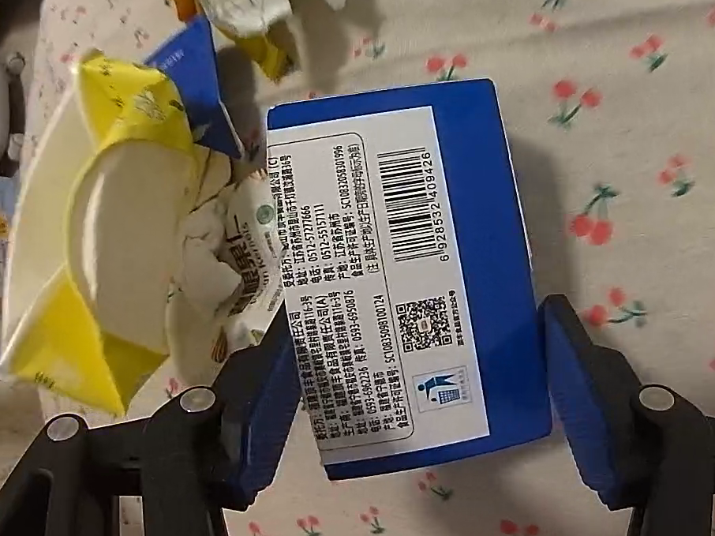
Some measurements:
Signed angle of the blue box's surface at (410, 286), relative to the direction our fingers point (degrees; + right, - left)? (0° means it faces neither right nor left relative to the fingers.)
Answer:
8
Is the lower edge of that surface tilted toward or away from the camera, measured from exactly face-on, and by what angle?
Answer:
Away by 3°
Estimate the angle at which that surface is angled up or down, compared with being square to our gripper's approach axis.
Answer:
Up by 24°
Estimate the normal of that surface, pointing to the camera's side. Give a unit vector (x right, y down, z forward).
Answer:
(-0.02, 0.01, -1.00)
